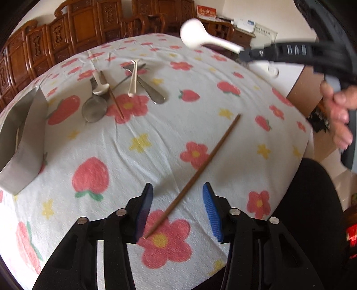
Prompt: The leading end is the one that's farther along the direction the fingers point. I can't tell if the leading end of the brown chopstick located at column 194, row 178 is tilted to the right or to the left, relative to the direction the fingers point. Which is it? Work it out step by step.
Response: Ends: upper column 239, row 114; lower column 144, row 238
Axis, lower to upper (right, down, forward): x=0.61, y=-0.62, z=0.49
Fingers: x=-0.01, y=-0.22, z=0.98
Result: to the right

